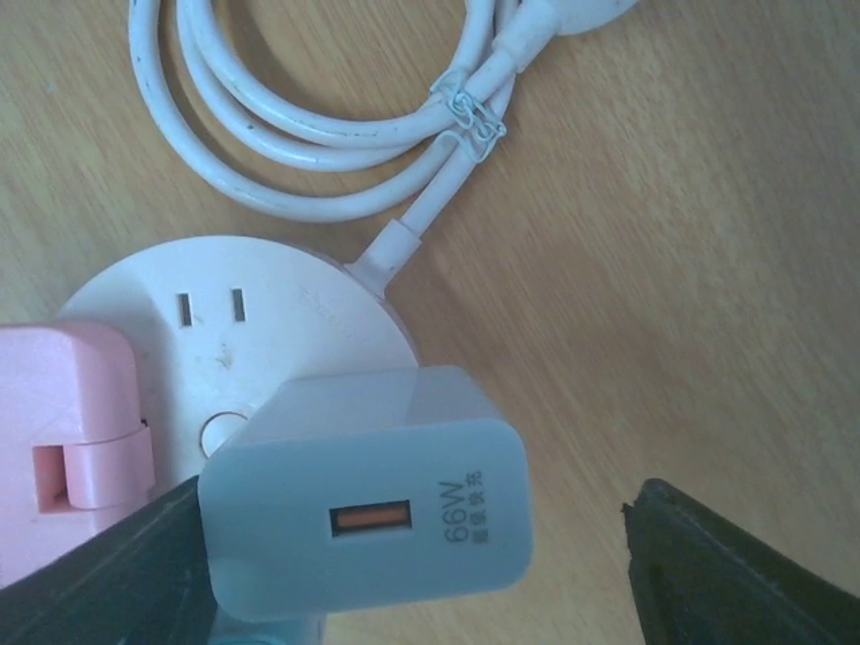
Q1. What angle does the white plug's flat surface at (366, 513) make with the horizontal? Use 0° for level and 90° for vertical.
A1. 1 degree.

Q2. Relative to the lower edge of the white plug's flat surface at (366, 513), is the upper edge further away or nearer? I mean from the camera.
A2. Nearer.

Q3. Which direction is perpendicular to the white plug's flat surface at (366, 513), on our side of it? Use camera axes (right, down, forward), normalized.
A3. x=0.07, y=0.08, z=-0.99

